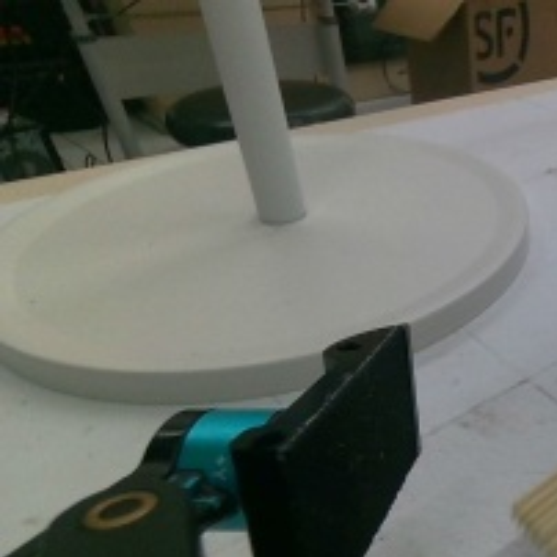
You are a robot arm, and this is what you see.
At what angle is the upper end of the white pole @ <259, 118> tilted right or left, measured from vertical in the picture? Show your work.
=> Ends: upper <231, 1>; lower <283, 221>
Result: 13° left
